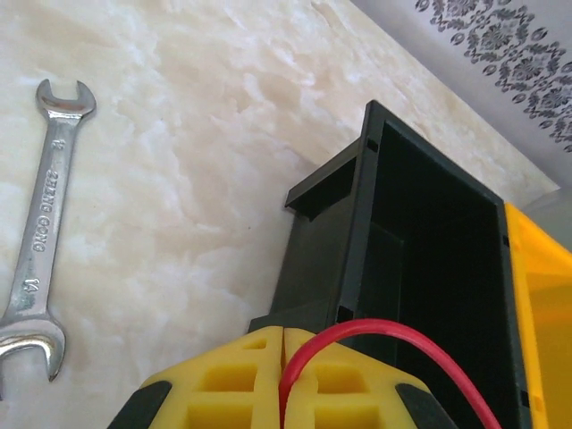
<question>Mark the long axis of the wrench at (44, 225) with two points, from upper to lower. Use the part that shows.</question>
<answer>(67, 78) and (20, 385)</answer>
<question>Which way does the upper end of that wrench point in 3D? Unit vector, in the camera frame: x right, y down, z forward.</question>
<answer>x=-0.11, y=-0.92, z=0.37</answer>
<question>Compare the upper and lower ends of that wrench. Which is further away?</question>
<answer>Upper.</answer>
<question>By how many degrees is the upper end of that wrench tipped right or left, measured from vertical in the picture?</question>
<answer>9° right.</answer>
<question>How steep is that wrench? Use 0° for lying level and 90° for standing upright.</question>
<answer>0°.</answer>
